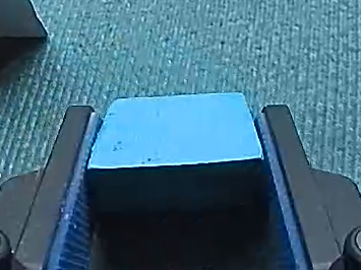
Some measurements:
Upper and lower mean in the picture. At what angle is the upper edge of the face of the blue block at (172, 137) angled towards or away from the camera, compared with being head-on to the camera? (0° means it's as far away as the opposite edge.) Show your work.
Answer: Normal (right, down, forward): [-0.06, -0.87, -0.50]
Result: 60° away
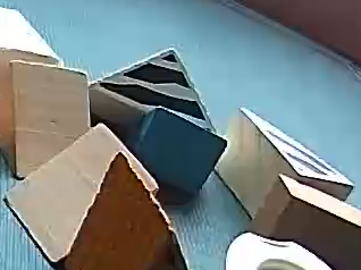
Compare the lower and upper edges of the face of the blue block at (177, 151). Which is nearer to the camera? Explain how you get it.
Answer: Normal (right, down, forward): [0.08, 0.48, -0.87]
Result: upper
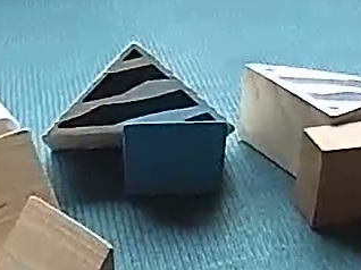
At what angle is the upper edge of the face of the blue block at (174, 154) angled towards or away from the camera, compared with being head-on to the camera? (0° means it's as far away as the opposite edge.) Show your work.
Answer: Normal (right, down, forward): [0.10, 0.48, -0.87]
Result: 31° towards
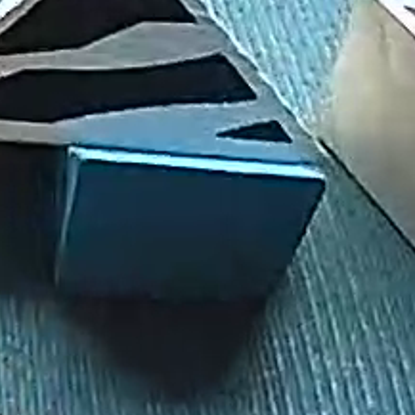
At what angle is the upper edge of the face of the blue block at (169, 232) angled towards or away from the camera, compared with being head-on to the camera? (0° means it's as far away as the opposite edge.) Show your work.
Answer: Normal (right, down, forward): [0.08, 0.77, -0.63]
Result: 52° towards
